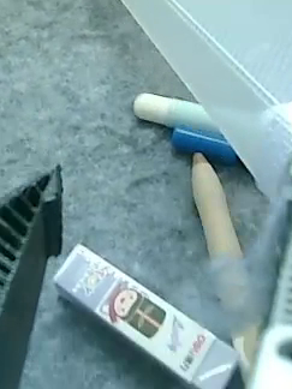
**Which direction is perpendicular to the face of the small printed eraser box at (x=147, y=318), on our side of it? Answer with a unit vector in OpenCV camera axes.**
[0.00, -0.45, -0.89]

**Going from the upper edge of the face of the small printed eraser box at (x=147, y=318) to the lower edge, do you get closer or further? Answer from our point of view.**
Closer.

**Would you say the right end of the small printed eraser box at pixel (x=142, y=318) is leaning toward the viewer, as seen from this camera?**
Yes.

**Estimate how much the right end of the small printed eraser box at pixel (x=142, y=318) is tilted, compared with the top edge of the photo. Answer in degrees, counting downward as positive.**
35

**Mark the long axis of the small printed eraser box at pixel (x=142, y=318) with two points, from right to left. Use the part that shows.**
(x=230, y=379) and (x=64, y=262)

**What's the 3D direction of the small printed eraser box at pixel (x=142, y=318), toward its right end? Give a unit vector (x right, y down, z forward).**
[0.84, 0.48, -0.24]

